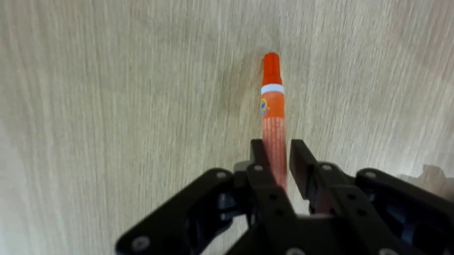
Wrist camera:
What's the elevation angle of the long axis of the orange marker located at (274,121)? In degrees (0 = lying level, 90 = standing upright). 38°
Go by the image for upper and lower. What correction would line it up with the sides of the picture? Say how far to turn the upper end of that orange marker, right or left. turn it right by 4°
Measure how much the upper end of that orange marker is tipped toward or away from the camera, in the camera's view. away by 24°
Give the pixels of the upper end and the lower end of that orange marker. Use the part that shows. (270,52) and (278,189)
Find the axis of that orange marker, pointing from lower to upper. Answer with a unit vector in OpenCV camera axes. [0.01, -0.93, 0.36]
